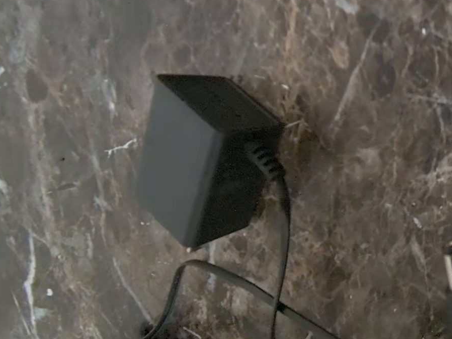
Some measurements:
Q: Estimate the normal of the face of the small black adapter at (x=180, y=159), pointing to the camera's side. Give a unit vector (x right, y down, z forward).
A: x=-0.77, y=0.22, z=-0.60
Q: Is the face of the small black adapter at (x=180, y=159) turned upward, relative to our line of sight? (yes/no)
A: No
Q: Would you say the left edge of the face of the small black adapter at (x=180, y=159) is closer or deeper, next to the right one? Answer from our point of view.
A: Deeper
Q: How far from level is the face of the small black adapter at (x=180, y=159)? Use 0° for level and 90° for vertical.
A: 1 degree
